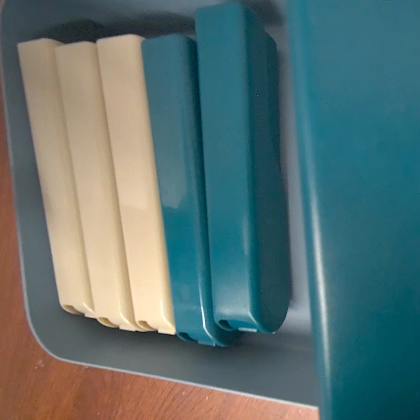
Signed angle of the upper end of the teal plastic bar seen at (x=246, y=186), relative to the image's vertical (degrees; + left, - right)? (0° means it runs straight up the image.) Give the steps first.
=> Ends: upper (x=234, y=1); lower (x=255, y=334)
Result: 4
